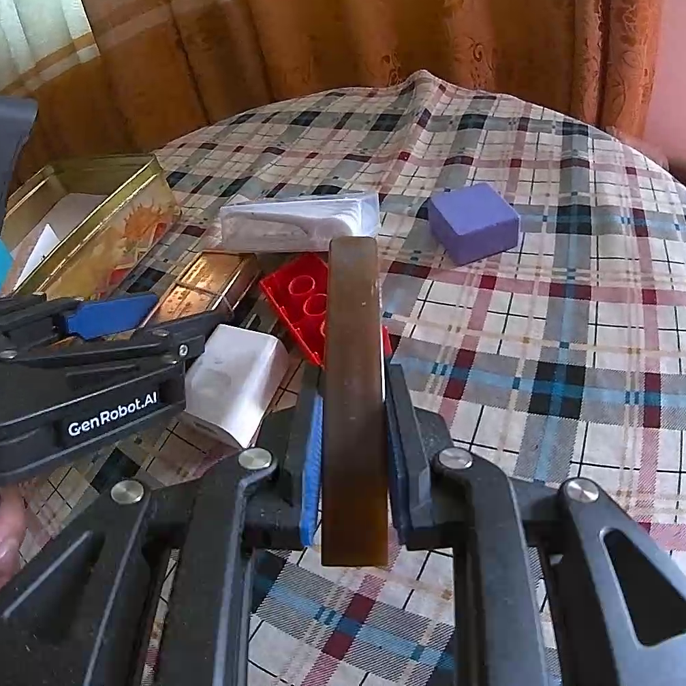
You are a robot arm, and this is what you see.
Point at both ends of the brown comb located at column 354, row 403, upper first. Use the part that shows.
column 352, row 237 and column 355, row 566
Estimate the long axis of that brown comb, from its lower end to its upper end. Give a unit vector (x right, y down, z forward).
x=0.00, y=-0.91, z=0.42
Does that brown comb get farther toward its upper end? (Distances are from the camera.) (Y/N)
Y
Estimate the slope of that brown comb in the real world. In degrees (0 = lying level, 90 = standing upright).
13 degrees.
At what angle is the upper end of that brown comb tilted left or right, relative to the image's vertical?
1 degree left.
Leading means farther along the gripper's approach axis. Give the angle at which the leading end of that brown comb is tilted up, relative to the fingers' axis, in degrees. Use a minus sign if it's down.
40
